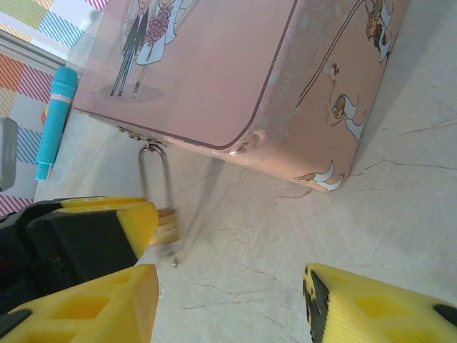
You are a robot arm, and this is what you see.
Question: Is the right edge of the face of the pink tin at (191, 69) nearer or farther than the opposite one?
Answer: nearer

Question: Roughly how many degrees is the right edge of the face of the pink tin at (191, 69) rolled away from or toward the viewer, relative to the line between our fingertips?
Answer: toward by 42 degrees

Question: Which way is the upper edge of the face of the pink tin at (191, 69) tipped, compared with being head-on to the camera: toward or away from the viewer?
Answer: away

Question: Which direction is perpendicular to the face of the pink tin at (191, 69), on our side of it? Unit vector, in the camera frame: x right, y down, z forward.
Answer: x=-0.67, y=-0.25, z=-0.70

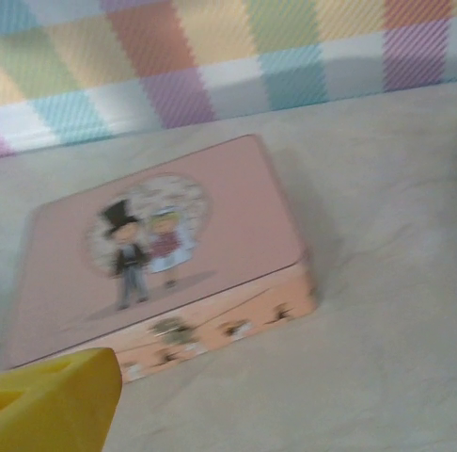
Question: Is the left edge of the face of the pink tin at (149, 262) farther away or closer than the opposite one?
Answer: farther away

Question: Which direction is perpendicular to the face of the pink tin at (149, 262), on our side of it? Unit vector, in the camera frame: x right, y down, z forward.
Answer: x=-0.30, y=-0.61, z=-0.74

